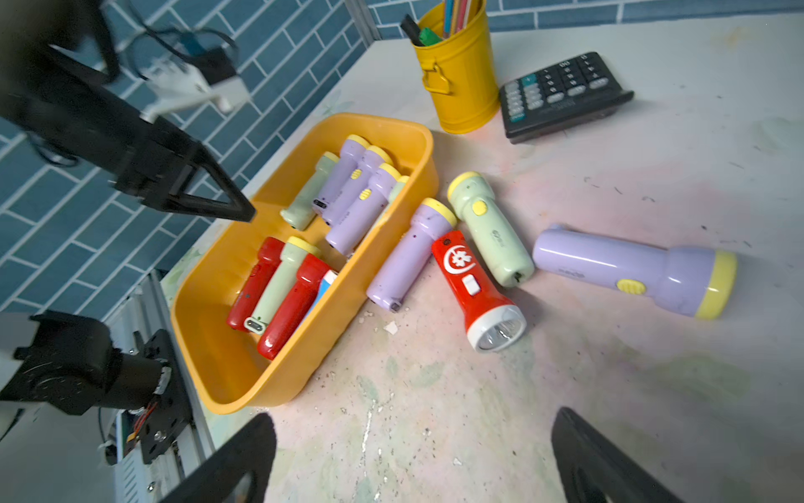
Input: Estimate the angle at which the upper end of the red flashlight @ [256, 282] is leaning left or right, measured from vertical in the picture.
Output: 27 deg right
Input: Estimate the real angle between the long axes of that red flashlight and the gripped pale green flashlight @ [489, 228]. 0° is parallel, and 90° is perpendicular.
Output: 44 deg
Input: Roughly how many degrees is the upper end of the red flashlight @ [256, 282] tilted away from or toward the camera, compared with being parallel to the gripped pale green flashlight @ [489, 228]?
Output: 36 deg toward
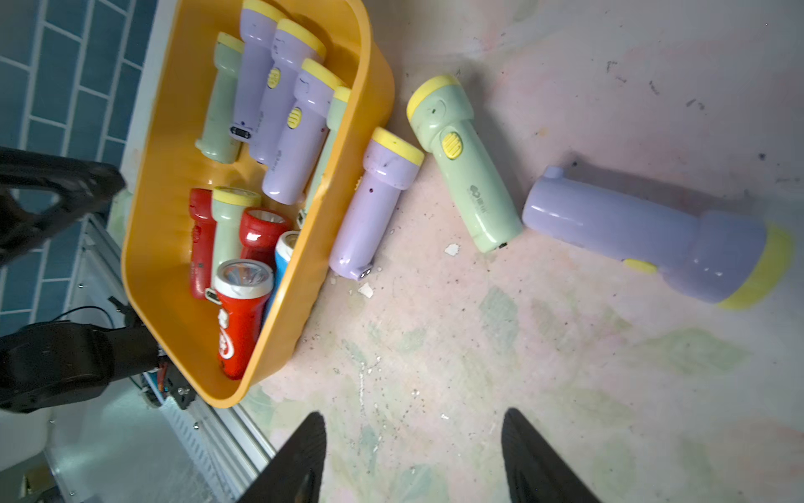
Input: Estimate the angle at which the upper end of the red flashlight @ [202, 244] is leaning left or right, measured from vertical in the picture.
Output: 1 deg right
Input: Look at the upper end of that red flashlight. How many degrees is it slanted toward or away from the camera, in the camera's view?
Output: 14 deg toward
